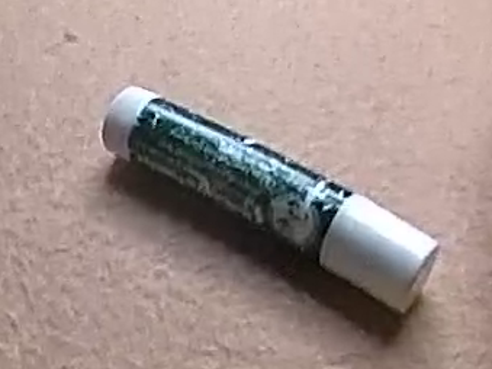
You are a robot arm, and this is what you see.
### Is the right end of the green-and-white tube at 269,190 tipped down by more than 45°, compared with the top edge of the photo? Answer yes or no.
No.

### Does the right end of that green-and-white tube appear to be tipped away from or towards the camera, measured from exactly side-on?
Towards.

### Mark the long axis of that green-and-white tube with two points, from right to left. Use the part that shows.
424,283 and 107,109

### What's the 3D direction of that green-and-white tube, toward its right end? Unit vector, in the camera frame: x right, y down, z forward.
x=0.84, y=0.43, z=-0.34

